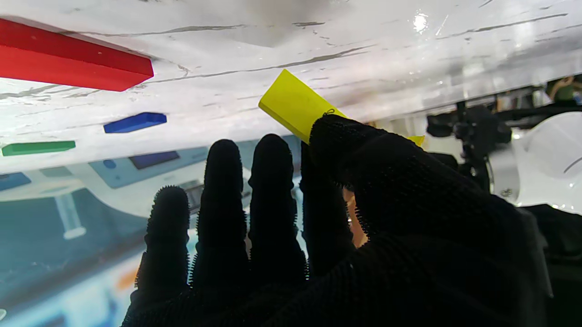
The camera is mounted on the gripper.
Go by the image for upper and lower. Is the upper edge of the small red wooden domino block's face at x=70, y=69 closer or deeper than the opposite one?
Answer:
closer
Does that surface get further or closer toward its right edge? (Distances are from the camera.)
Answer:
further
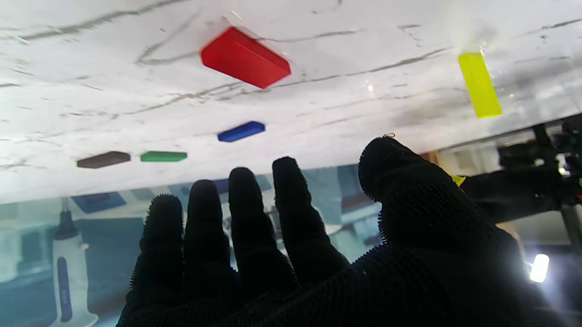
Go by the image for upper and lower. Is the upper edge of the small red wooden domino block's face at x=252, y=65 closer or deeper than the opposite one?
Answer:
closer
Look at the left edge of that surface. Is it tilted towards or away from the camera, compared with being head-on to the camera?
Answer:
towards
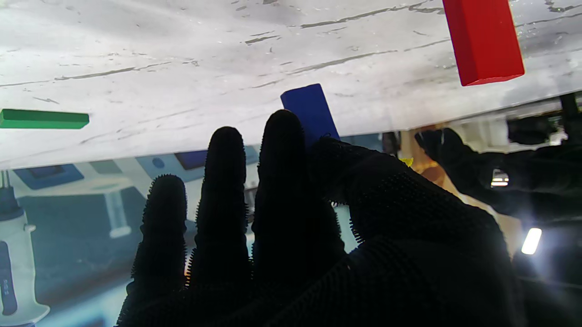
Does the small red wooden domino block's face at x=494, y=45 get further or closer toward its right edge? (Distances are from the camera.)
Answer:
further
